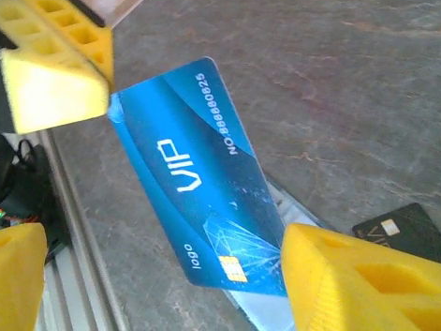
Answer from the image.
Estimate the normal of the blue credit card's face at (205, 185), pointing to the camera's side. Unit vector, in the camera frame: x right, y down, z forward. x=-0.44, y=0.46, z=-0.77
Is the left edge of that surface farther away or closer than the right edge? Farther away
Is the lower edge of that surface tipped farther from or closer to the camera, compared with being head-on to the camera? Farther
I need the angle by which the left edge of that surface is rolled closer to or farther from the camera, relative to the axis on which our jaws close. Farther by 34 deg
